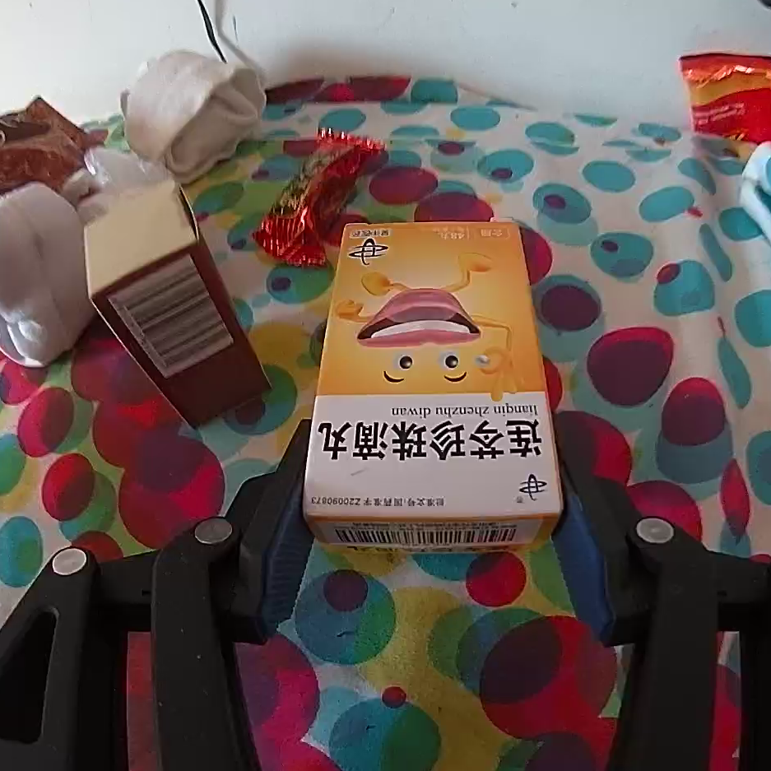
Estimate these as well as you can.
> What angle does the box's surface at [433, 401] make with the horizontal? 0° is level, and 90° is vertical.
1 degree
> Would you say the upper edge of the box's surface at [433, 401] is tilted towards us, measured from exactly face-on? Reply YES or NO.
NO
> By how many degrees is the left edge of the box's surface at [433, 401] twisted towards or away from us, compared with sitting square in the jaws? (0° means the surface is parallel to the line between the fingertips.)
1 degree away from us
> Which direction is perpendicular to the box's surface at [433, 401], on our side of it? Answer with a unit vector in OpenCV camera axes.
[-0.08, -0.50, -0.86]
